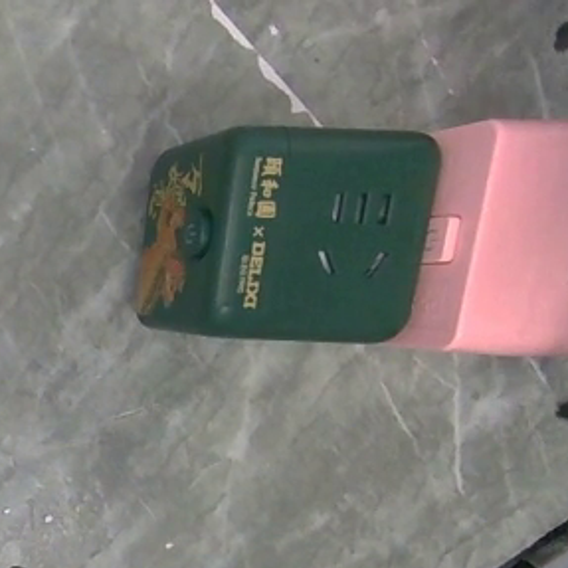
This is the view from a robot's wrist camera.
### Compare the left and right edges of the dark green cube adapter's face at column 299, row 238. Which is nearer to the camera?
left

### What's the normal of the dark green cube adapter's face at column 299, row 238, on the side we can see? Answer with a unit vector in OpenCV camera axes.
[0.45, 0.05, -0.89]

